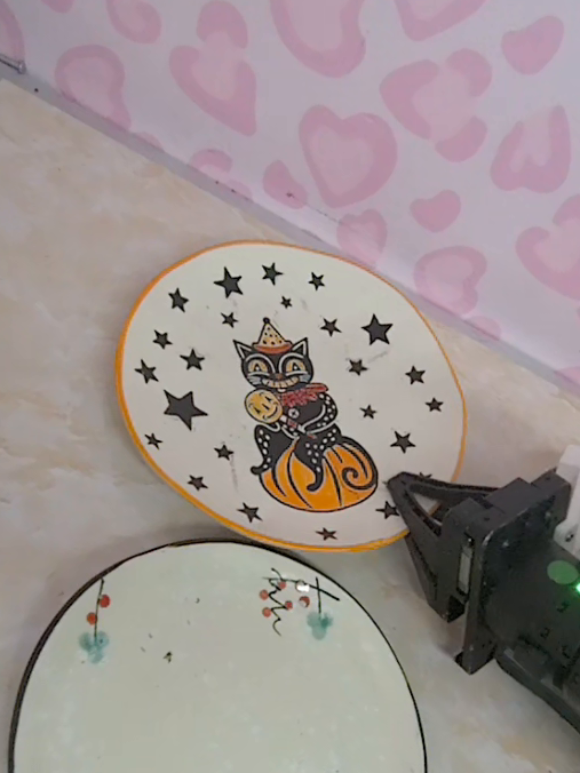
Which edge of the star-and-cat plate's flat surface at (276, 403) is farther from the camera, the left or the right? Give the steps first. Normal (right, down, forward): [0.33, -0.58, -0.74]
Result: the right edge
